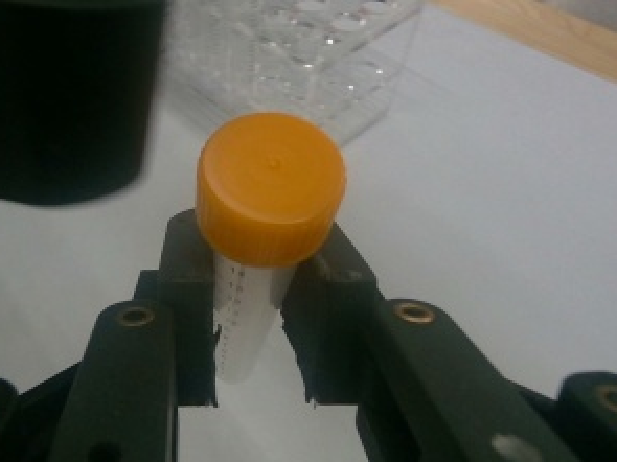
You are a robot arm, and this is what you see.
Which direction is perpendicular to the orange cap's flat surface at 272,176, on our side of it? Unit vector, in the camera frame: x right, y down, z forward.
[0.21, -0.46, -0.86]
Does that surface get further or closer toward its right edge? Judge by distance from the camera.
Further
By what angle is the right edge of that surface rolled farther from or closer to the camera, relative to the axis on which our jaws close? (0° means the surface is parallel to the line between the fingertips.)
1° farther
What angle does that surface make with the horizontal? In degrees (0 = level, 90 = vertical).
9°
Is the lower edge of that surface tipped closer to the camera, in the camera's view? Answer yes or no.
Yes
